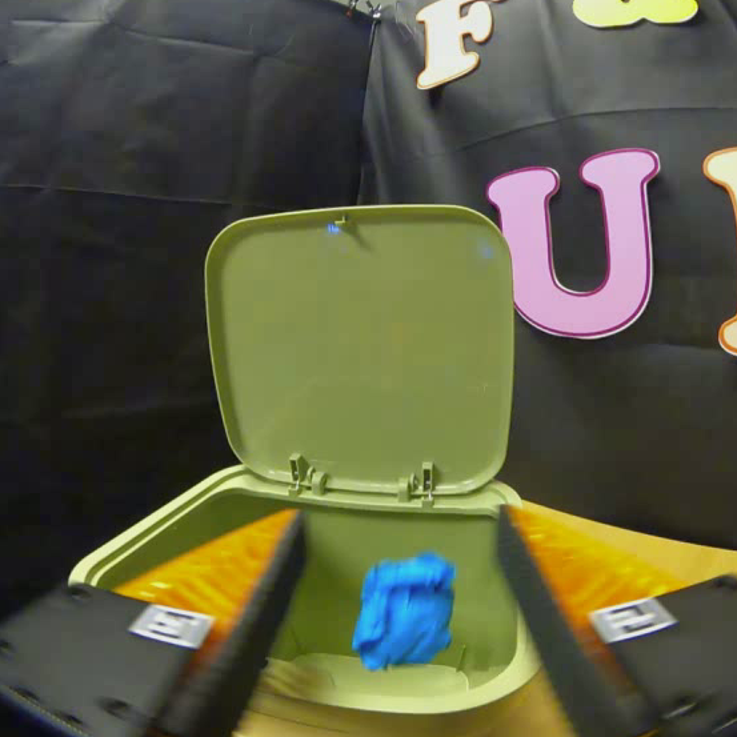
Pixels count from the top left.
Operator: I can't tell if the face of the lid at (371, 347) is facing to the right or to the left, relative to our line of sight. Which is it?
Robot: to the left
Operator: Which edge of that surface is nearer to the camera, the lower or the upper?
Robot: the upper edge
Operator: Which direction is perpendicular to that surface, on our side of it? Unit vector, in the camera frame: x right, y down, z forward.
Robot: (-0.20, 0.25, -0.95)
